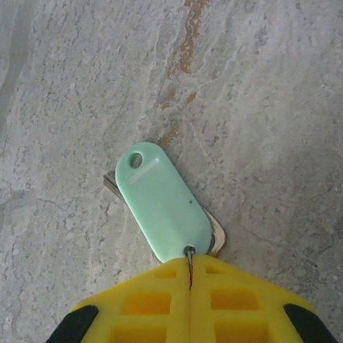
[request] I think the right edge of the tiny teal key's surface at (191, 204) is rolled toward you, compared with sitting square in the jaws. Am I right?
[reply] yes
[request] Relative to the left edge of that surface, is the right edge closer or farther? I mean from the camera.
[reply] closer
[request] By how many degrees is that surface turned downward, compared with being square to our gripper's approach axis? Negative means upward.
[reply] -40
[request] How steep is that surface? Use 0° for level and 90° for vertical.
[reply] 7 degrees
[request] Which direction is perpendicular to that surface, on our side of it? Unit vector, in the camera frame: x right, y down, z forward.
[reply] (-0.30, -0.20, -0.93)
